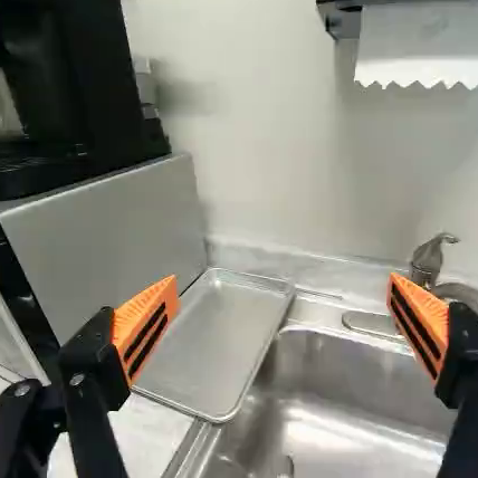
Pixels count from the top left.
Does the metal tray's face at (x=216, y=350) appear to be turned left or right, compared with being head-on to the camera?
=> left
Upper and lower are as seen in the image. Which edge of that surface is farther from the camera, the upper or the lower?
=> the upper edge
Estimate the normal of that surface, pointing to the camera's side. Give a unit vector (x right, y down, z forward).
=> (-0.07, -0.88, -0.47)
